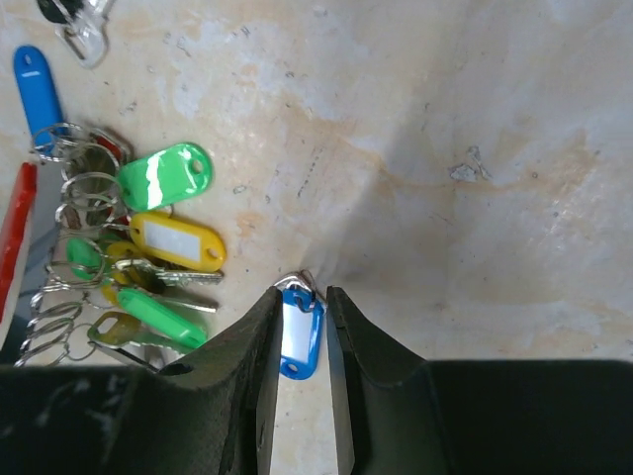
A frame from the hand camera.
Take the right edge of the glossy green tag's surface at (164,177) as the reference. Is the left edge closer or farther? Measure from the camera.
farther
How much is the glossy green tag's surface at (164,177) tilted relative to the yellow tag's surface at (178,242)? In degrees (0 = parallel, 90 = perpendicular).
7°
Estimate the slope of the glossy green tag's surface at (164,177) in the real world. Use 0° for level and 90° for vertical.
6°
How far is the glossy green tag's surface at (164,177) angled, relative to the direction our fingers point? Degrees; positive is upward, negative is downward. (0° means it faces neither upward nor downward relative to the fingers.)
30
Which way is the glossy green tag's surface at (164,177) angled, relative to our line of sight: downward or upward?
down
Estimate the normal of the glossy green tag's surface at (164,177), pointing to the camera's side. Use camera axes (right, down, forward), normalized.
x=-0.27, y=0.31, z=-0.91
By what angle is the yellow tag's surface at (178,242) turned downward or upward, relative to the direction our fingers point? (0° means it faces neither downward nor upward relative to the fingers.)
23° up
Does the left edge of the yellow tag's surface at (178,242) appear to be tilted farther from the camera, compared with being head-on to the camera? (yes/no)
yes
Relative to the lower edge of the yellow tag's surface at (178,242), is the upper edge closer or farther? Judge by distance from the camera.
closer
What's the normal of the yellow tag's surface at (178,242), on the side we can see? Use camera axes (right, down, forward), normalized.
x=-0.29, y=0.43, z=-0.86
